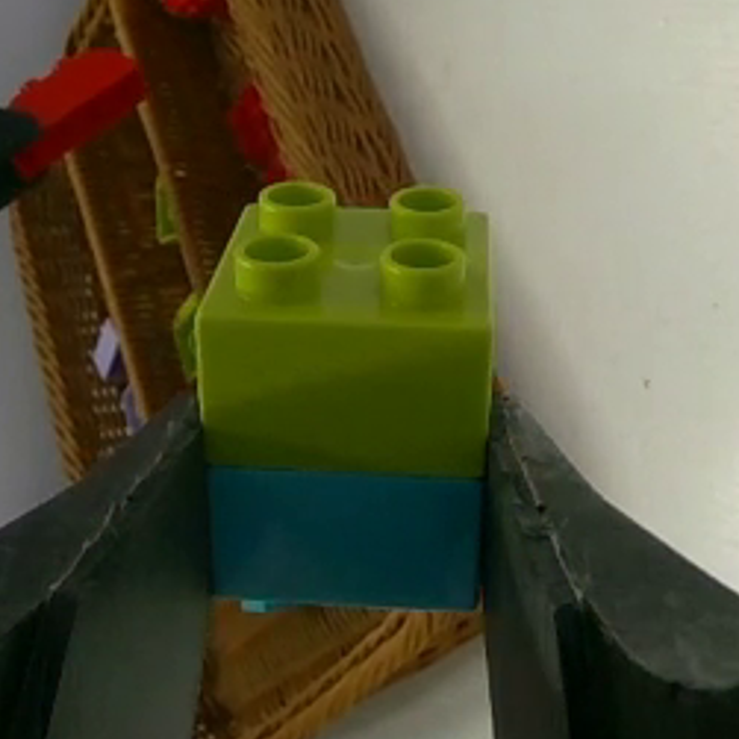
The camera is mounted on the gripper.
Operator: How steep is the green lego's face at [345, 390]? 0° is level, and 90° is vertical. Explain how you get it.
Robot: Normal (right, down, forward): (-0.11, 0.42, -0.90)
Up: (-0.81, 0.04, -0.58)
Result: 51°.
